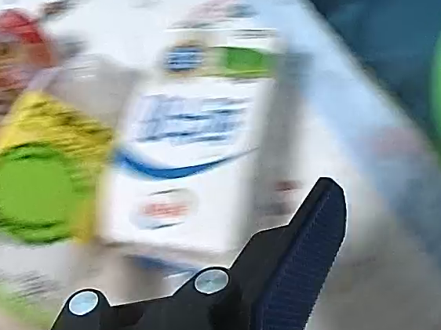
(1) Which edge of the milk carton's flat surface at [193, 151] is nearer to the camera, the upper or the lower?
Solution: Lower
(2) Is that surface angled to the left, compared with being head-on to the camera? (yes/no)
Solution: Yes
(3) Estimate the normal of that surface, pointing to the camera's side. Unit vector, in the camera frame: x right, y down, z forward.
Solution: (-0.32, -0.50, -0.80)
